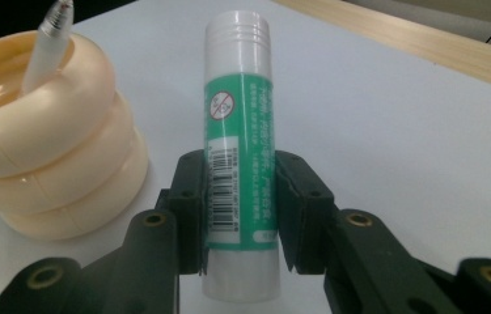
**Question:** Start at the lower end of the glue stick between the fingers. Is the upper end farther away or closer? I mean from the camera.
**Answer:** Farther away

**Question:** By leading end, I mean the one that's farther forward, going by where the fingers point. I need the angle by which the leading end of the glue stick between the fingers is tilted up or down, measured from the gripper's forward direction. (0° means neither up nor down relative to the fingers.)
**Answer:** Up by 62 deg

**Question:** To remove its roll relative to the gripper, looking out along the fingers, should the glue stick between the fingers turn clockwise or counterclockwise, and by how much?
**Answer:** Turn it clockwise by 1 deg

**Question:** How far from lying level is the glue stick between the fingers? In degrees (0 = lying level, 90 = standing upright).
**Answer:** 31 deg

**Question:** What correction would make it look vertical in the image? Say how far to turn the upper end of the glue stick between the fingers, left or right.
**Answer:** Turn it right by 2 deg

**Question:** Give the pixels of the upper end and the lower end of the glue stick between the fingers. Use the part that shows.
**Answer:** <234, 11> and <243, 301>

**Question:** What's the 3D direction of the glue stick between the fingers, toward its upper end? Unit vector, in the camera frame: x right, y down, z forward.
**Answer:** x=-0.03, y=-0.99, z=0.16

